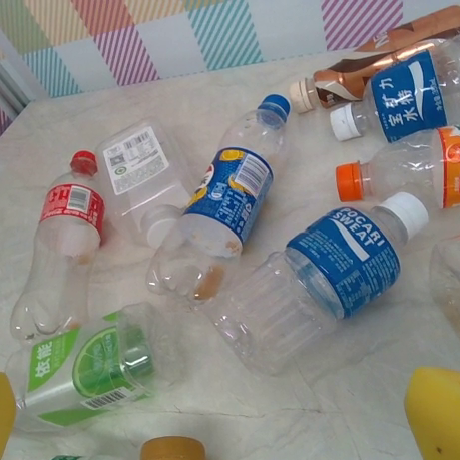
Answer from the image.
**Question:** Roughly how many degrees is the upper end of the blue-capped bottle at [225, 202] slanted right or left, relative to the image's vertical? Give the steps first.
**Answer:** Ends: upper [278, 94]; lower [176, 303]
Result: 26° right

